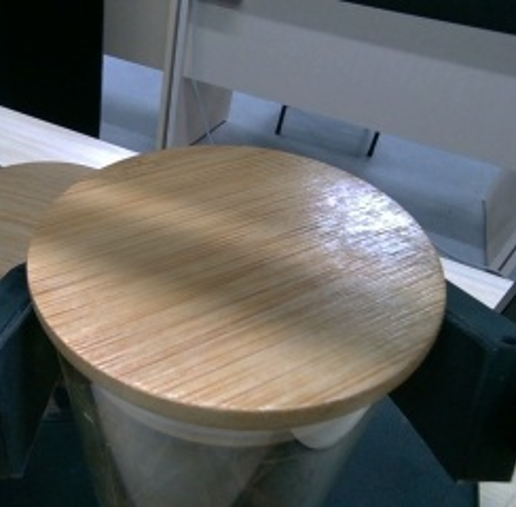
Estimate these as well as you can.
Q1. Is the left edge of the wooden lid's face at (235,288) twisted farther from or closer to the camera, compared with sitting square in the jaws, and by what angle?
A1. Closer by 1 degree.

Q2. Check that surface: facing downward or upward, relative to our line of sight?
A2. Up.

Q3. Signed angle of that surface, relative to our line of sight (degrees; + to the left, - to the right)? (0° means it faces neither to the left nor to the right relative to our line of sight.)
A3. -9

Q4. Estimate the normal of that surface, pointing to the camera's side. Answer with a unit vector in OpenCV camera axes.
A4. x=0.14, y=-0.75, z=-0.64

